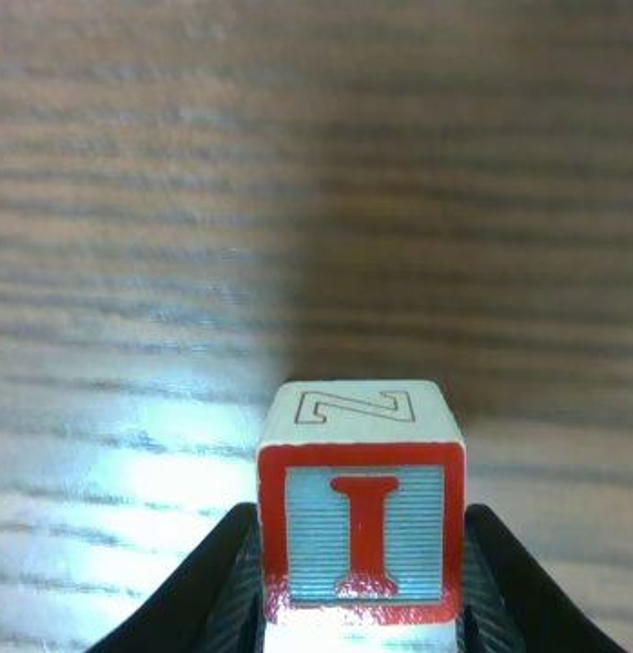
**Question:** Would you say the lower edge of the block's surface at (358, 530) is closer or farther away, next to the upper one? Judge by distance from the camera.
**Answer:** farther away

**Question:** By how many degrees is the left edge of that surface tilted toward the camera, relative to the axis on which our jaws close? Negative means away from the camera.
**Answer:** -1

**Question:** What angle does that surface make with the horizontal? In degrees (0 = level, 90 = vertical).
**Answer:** 6°

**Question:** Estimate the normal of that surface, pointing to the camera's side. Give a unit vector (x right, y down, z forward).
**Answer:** [-0.08, 0.09, -0.99]

